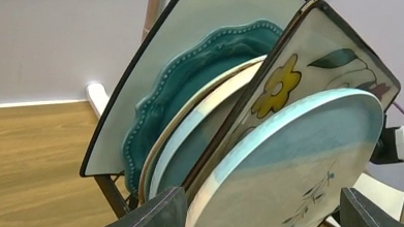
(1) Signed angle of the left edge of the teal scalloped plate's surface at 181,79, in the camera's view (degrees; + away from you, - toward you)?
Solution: -34
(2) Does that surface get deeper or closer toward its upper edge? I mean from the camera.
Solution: Closer
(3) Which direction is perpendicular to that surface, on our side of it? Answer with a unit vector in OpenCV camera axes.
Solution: [0.54, 0.49, -0.68]
